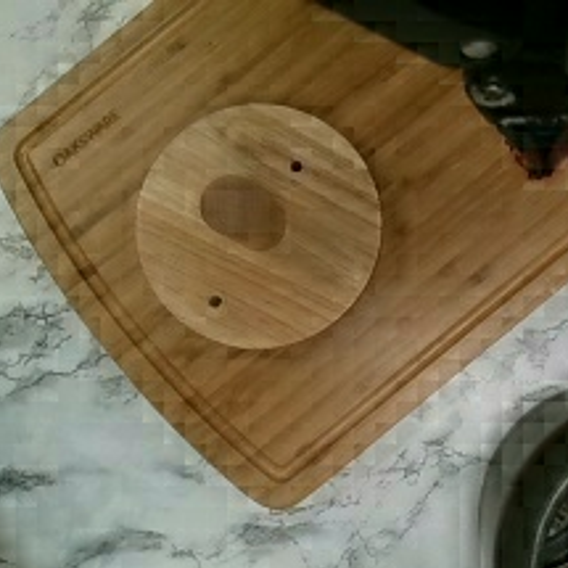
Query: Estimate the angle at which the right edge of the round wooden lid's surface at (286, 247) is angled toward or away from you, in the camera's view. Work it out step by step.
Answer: Normal (right, down, forward): (-0.20, -0.07, -0.98)
Result: 12 degrees toward me
